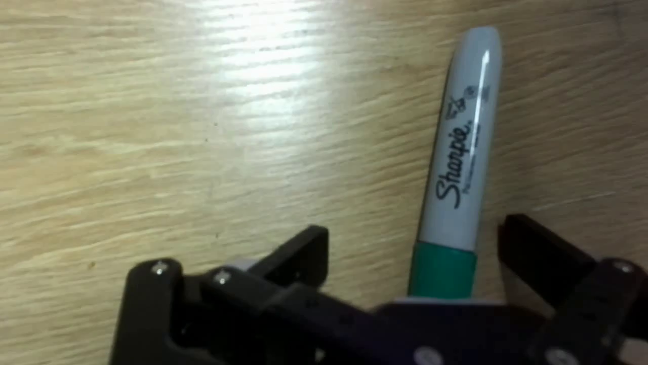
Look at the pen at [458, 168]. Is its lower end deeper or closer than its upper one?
closer
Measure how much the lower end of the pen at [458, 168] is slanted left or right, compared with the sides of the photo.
9 deg left
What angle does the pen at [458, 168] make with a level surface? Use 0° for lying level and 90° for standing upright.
1 deg
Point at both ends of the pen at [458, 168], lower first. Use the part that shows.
[437, 302] and [479, 27]
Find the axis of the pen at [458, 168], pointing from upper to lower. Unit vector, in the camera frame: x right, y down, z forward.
[-0.18, 0.98, -0.09]
